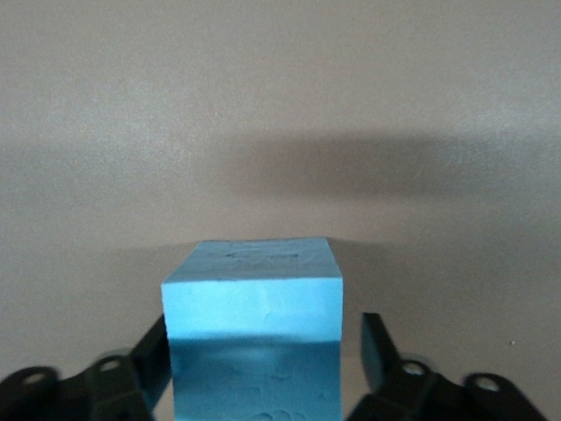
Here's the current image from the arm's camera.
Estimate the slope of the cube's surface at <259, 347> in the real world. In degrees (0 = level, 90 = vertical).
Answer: 1 deg
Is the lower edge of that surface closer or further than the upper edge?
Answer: further
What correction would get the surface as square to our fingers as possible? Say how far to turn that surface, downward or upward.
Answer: turn it 3 deg up
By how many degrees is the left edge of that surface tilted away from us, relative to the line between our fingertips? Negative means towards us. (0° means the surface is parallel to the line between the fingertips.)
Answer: -1
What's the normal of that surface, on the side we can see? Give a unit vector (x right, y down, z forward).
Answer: (-0.02, 0.16, -0.99)
